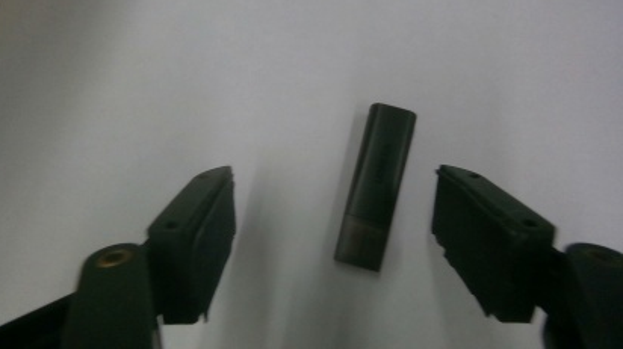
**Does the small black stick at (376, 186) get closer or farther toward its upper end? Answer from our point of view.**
farther

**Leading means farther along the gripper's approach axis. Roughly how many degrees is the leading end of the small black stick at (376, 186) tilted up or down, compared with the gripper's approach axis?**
up by 55°

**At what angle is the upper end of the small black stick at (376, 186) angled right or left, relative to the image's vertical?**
right by 15°

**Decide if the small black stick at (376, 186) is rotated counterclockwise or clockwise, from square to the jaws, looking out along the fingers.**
clockwise

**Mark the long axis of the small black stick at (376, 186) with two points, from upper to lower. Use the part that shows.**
(397, 107) and (354, 266)

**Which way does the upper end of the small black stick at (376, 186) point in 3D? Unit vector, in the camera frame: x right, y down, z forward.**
(0.30, -0.91, 0.28)

